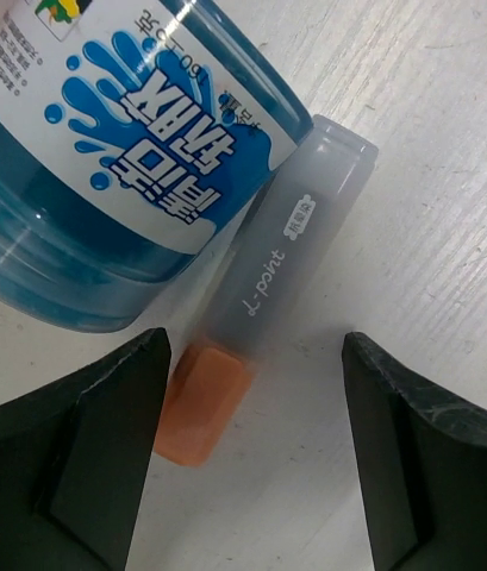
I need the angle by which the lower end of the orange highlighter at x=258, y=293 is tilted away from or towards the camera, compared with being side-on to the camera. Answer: Away by 5 degrees.
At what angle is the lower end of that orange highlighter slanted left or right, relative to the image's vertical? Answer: Left by 27 degrees.
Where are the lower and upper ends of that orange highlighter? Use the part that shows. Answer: x=171, y=460 and x=344, y=128
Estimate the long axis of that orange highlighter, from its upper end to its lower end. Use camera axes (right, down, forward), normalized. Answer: [-0.46, 0.89, 0.08]
